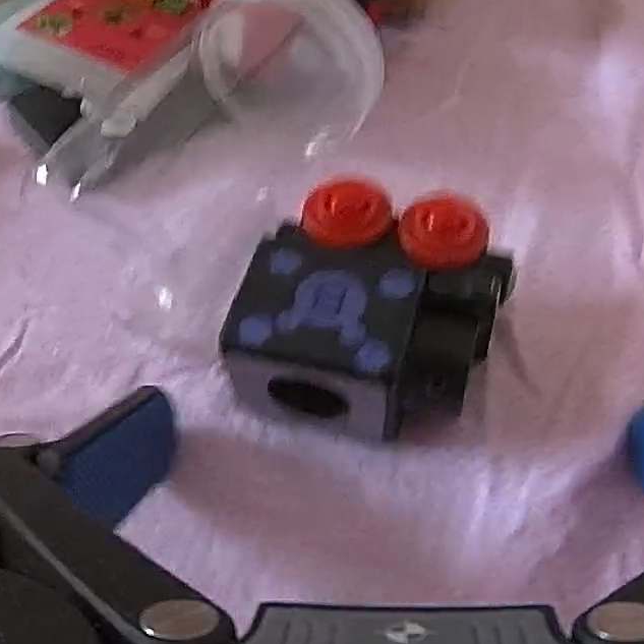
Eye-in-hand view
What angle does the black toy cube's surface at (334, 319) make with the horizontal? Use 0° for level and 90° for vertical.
11°
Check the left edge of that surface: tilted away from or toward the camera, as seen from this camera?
away
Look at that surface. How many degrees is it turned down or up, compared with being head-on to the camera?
up by 27°
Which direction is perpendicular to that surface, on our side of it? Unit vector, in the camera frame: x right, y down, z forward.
(-0.14, -0.45, -0.88)
